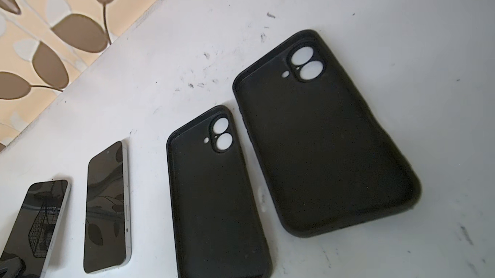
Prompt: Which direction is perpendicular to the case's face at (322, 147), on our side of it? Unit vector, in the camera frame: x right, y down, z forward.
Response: [-0.36, -0.46, -0.81]

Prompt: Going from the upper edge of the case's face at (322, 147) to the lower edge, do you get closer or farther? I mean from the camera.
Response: closer

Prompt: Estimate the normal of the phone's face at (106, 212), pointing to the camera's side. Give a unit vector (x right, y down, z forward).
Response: [-0.33, -0.43, -0.84]

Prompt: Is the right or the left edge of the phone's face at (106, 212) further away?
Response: left

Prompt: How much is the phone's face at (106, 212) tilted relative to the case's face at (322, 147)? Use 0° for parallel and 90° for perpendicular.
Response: 3 degrees

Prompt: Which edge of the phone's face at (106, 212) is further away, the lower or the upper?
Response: upper

